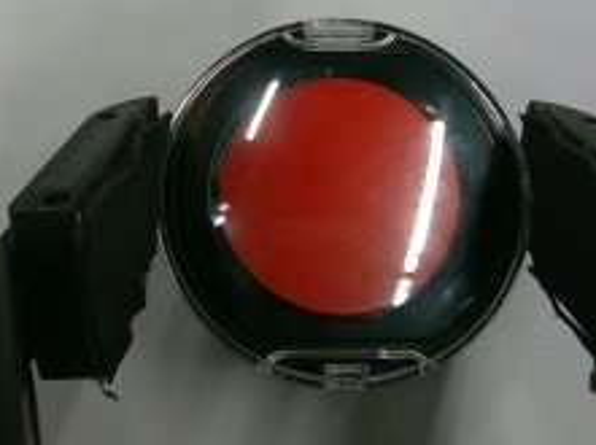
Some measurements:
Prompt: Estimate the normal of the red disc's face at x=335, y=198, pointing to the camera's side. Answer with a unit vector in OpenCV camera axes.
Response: [0.04, -0.15, -0.99]

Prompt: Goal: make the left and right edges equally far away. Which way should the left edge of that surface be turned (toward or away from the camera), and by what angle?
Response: Turn it 6° away from the camera

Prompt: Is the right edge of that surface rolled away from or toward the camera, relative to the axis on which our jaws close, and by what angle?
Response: 1° away

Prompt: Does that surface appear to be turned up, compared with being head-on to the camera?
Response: Yes

